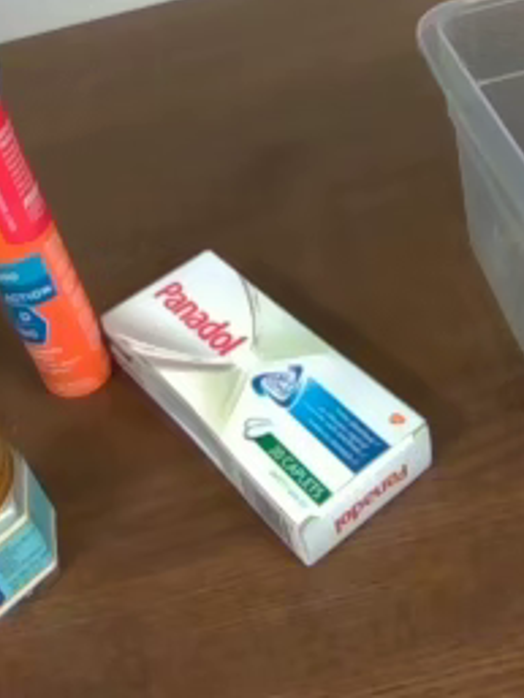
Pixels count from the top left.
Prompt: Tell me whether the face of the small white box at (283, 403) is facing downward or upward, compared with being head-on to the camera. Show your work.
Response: Normal (right, down, forward): (-0.18, -0.66, -0.73)
Result: Up.

